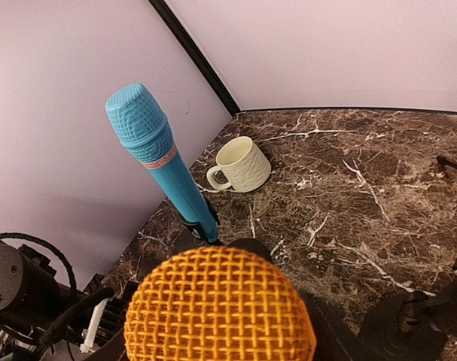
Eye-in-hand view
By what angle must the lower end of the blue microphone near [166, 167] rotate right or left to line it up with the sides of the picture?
turn it left by 32°
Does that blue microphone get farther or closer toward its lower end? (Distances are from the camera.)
farther
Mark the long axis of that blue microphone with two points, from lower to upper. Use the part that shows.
[216, 243] and [119, 89]
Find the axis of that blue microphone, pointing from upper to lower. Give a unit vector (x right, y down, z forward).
x=0.24, y=0.61, z=0.76
